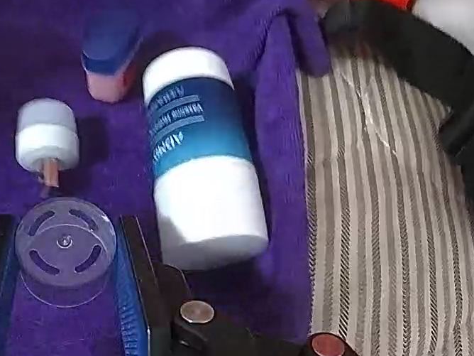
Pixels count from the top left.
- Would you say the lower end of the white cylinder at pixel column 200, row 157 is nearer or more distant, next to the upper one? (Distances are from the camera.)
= Nearer
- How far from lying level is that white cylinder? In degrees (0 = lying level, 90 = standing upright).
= 0 degrees
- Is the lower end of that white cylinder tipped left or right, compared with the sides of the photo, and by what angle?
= 11 degrees right
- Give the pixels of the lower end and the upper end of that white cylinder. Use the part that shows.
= column 218, row 266 and column 176, row 49
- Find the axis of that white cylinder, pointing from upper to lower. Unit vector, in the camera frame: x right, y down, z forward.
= [0.21, 0.88, -0.42]
